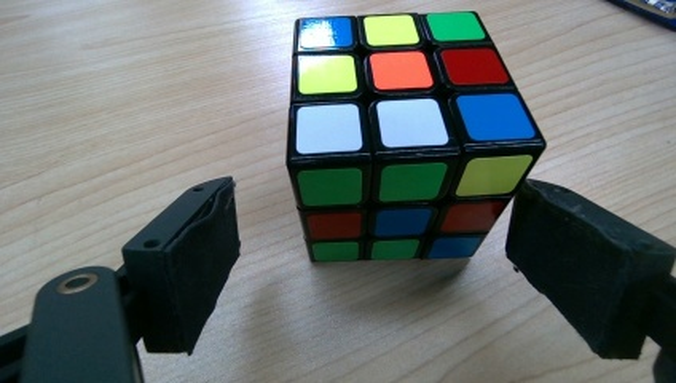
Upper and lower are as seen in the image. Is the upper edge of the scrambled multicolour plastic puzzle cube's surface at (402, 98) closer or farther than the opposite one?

farther

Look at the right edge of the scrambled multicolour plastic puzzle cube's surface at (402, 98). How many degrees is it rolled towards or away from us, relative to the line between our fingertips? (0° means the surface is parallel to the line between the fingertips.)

towards us by 2 degrees

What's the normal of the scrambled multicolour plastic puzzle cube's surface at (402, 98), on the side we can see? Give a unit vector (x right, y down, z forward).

(-0.03, -0.52, -0.86)

